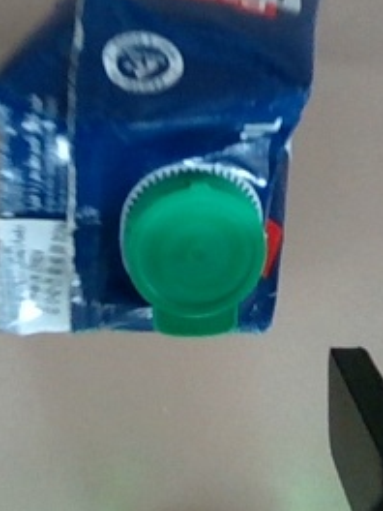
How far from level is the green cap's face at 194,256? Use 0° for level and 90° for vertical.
14 deg

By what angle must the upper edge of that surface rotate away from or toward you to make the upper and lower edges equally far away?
turn it 26 deg away from me

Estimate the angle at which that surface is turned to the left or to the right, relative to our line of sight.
3 deg left

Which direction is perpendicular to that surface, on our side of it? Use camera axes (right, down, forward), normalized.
x=-0.06, y=0.44, z=-0.90

